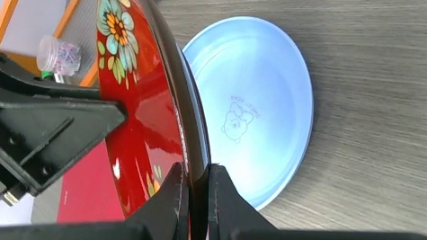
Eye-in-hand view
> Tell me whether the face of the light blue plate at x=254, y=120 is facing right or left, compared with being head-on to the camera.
left
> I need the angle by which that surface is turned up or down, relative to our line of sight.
up by 5°
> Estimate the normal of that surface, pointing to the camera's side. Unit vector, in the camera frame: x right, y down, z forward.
(-0.71, -0.07, -0.70)
